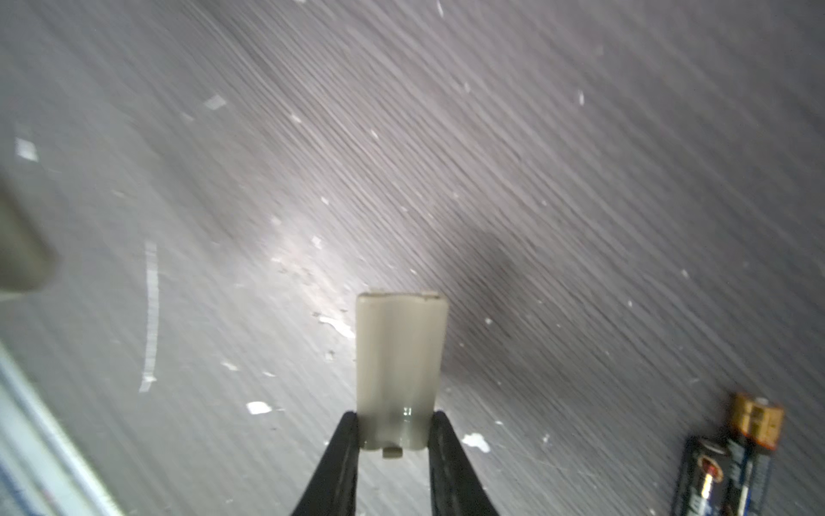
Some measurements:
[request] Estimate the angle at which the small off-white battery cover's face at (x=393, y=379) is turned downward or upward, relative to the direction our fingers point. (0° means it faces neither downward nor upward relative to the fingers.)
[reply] upward by 2°
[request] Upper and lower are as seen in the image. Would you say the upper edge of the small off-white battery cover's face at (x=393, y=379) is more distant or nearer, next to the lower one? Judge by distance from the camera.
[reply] nearer
